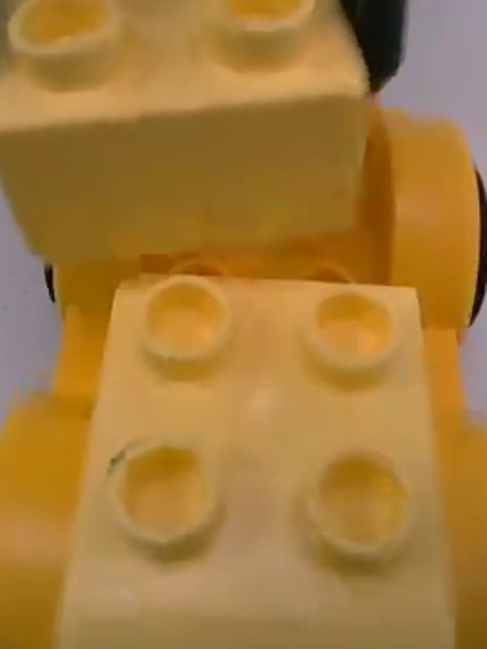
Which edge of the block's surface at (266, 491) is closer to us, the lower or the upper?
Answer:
lower
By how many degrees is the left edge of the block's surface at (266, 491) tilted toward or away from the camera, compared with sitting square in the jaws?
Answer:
2° away
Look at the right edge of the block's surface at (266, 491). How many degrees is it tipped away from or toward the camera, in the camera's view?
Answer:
1° toward
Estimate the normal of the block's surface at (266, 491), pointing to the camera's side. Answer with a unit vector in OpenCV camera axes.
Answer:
(-0.04, -0.48, -0.88)
